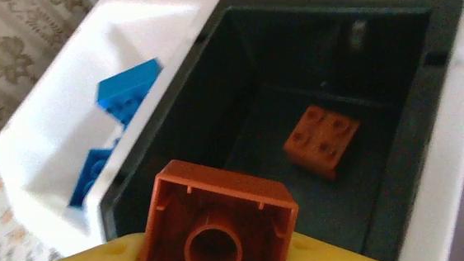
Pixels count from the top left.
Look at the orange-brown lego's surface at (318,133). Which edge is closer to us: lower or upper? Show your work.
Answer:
Normal (right, down, forward): [-0.40, -0.37, -0.84]
Result: Lower.
